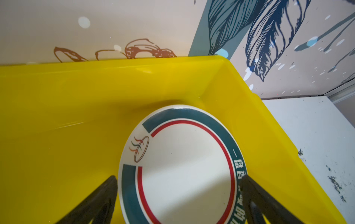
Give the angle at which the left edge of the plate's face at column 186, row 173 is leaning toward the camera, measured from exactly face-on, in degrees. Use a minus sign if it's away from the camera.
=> 19
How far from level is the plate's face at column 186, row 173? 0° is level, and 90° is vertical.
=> 1°
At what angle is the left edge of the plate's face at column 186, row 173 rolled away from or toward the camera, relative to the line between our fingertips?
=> toward by 16°
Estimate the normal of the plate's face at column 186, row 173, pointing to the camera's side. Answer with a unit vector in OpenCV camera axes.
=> [0.27, -0.47, -0.84]
